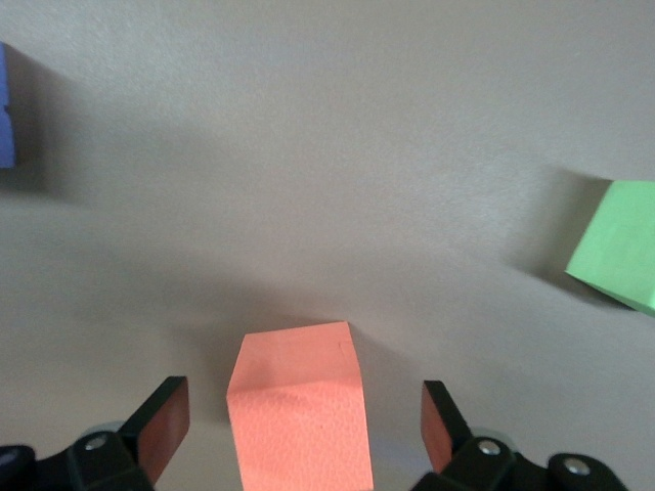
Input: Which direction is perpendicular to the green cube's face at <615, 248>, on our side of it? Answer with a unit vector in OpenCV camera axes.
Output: x=-0.92, y=-0.37, z=-0.14
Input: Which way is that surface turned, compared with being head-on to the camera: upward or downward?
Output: Upward.
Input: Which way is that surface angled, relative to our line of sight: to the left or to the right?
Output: To the left.
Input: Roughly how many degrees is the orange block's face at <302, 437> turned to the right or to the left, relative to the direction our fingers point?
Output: To the right by 2 degrees.
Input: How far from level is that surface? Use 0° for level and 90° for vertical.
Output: 2 degrees.
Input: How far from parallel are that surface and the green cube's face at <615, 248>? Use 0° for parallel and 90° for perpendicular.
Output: 88 degrees.
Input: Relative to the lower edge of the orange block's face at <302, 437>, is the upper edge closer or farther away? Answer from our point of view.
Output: Closer.
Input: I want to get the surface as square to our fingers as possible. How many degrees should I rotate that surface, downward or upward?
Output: Turn it upward by 7 degrees.
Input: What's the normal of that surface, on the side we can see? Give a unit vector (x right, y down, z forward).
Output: x=0.03, y=0.20, z=-0.98
